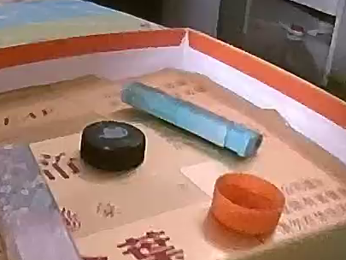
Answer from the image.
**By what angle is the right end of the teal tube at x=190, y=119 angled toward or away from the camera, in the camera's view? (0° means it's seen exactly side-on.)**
Toward by 28 degrees.

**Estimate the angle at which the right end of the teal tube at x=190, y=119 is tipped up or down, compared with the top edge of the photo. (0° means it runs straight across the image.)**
Down by 24 degrees.

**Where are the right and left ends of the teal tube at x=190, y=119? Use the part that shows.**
x=257, y=151 and x=122, y=90

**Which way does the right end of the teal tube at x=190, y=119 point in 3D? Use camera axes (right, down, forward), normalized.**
[0.80, 0.37, -0.48]

